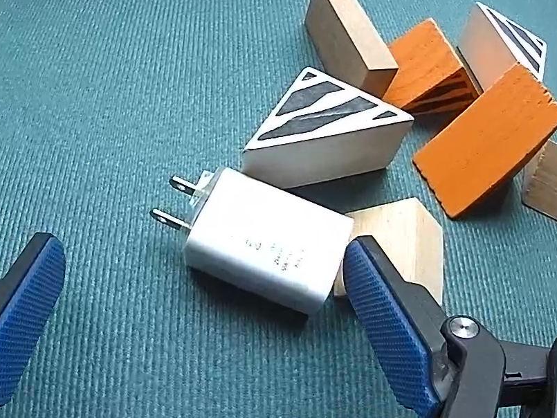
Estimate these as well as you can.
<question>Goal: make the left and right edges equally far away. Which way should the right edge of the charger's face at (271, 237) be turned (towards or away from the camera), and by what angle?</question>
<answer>Turn it towards the camera by 8 degrees</answer>
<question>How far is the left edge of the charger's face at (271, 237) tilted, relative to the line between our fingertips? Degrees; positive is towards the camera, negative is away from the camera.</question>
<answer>-2</answer>
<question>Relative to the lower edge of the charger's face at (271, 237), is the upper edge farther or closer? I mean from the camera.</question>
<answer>Farther</answer>
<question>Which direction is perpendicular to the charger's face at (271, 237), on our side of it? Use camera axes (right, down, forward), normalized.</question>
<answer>x=0.14, y=-0.39, z=-0.91</answer>
